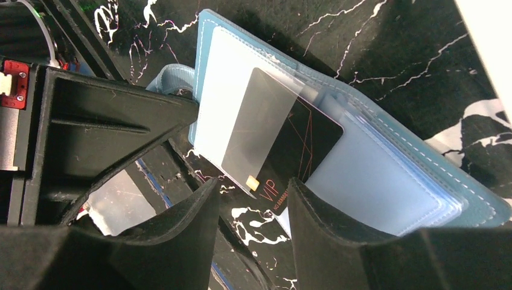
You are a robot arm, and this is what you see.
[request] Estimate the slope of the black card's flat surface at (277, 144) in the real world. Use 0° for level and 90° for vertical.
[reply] 1°
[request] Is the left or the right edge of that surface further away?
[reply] Left
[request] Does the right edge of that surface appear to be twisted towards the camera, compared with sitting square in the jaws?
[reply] Yes
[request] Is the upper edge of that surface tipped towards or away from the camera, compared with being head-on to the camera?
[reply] Towards
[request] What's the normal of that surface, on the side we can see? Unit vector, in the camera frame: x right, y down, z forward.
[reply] x=-0.59, y=0.44, z=-0.68
